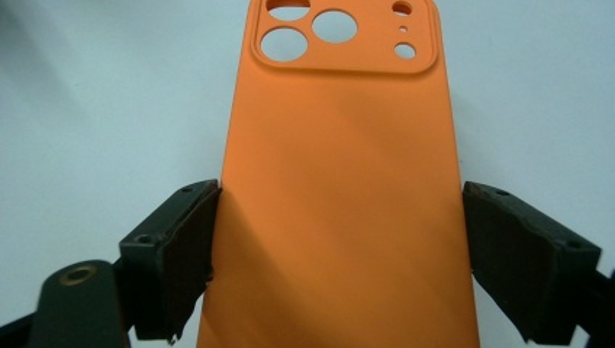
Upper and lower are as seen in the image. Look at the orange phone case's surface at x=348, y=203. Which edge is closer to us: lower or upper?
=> Lower
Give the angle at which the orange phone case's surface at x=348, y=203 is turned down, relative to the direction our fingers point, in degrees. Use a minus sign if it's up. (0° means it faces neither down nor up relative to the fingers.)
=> -37
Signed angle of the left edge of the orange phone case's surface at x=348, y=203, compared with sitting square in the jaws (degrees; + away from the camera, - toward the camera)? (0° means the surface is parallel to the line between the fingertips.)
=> 2
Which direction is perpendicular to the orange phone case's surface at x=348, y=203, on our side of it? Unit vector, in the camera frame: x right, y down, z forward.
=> x=-0.02, y=-0.32, z=-0.95
